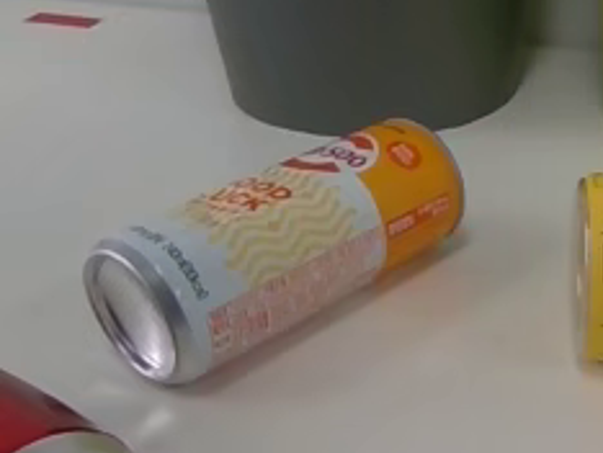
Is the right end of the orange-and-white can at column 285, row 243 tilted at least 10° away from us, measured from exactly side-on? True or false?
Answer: true
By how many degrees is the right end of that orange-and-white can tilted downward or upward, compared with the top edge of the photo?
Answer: 28° up
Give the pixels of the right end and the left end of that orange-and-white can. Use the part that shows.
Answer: column 450, row 156 and column 108, row 337
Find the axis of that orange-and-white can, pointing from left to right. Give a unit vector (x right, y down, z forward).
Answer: x=0.74, y=-0.41, z=0.54
